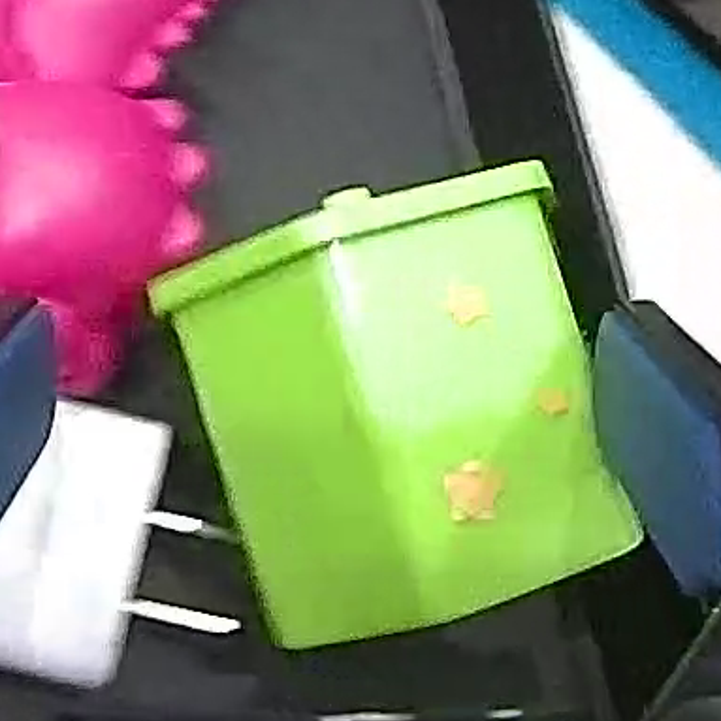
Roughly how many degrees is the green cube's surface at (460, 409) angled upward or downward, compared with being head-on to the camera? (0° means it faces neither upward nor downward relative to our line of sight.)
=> 2° upward
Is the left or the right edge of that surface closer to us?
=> the left edge
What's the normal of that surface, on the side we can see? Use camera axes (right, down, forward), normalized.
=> [0.25, -0.06, -0.97]
